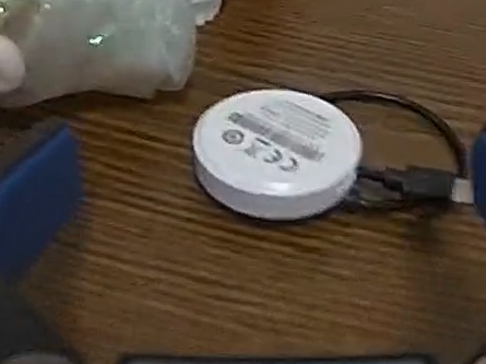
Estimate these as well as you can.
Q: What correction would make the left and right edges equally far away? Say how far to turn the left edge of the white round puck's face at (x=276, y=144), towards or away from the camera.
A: Turn it away from the camera by 3 deg
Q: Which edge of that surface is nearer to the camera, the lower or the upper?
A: Lower
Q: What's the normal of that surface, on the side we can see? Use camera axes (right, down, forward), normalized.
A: [0.01, -0.72, -0.70]
